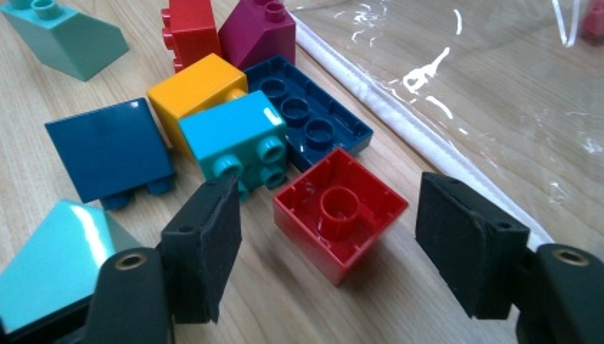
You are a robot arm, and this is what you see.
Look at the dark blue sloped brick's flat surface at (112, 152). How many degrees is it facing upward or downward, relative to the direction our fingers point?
14° up

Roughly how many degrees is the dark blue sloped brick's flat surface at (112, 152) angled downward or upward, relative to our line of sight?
1° down

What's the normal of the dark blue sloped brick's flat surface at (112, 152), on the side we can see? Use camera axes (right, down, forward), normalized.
(0.28, 0.07, -0.96)

